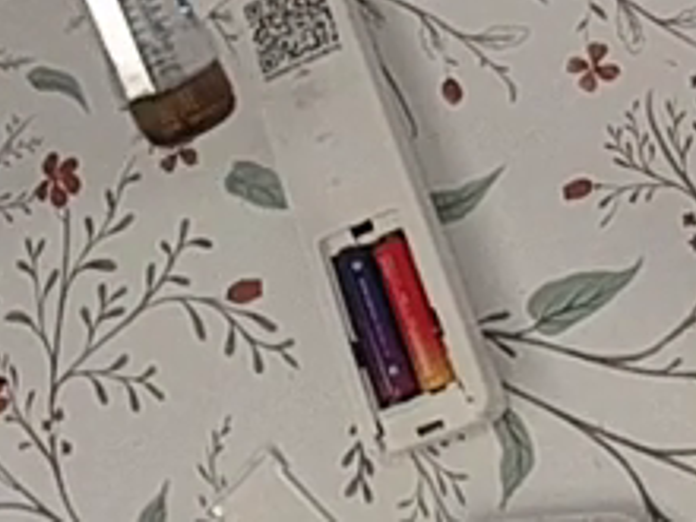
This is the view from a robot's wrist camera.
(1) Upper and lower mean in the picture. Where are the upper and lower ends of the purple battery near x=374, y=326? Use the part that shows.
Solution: x=348, y=248 and x=400, y=403
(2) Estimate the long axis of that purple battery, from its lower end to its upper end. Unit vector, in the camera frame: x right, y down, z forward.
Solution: x=-0.29, y=-0.90, z=0.33
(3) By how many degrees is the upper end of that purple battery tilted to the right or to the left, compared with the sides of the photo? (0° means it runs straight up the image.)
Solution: 19° left
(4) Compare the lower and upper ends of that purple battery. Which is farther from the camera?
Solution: upper
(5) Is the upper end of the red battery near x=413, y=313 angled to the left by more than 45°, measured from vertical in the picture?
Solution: no
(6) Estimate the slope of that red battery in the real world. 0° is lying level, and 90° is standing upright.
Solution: 0°
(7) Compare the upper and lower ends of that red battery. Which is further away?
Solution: upper
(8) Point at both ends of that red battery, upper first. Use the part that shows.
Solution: x=385, y=236 and x=441, y=389
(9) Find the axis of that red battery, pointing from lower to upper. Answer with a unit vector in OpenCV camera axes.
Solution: x=-0.30, y=-0.89, z=0.33
